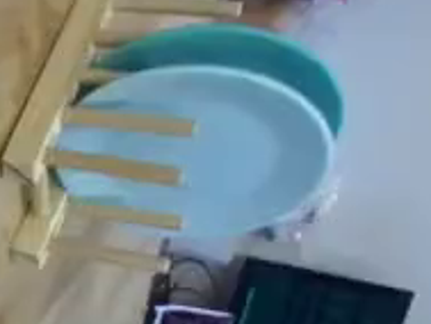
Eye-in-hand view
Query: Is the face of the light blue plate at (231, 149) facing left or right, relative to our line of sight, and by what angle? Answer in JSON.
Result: {"direction": "left", "degrees": 7}
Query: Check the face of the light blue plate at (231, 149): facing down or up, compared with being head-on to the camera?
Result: down
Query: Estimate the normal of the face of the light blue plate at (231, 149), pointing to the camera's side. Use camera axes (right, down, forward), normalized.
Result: (-0.10, 0.73, -0.68)
